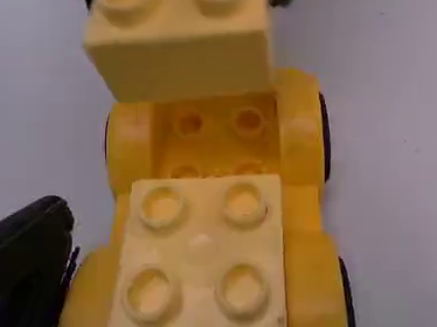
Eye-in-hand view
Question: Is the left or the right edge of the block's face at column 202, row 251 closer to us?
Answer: right

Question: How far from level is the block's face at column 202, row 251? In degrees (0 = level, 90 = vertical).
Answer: 1°

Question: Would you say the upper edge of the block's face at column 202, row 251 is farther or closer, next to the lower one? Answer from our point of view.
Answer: farther

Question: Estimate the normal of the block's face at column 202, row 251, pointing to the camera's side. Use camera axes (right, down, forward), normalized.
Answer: [-0.12, -0.49, -0.87]

